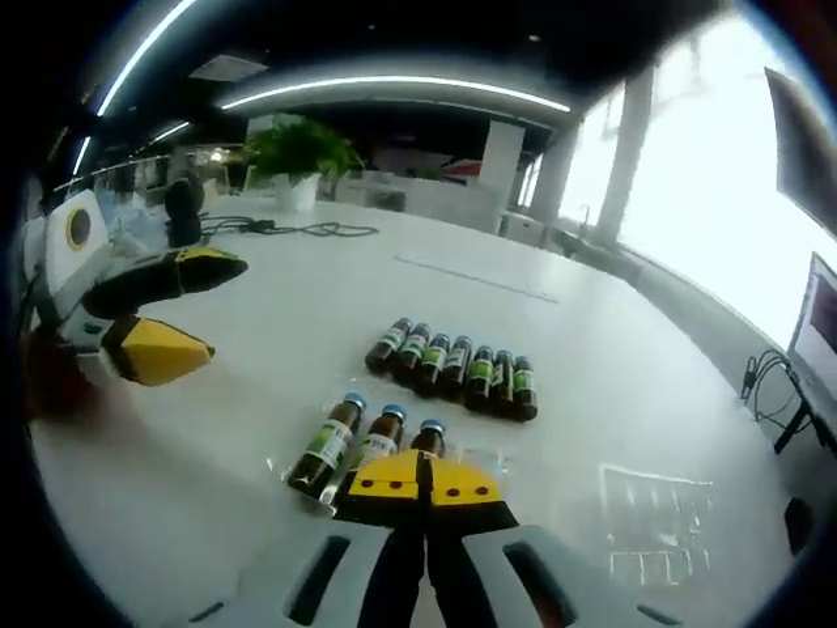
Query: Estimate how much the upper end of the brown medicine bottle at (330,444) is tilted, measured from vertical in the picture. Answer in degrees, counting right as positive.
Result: 31
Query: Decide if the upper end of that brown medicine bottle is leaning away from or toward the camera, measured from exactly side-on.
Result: Away.
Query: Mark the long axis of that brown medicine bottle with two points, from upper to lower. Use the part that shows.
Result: (360,395) and (301,493)
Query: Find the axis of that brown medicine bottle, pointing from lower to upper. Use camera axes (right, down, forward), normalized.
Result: x=0.23, y=-0.38, z=0.90
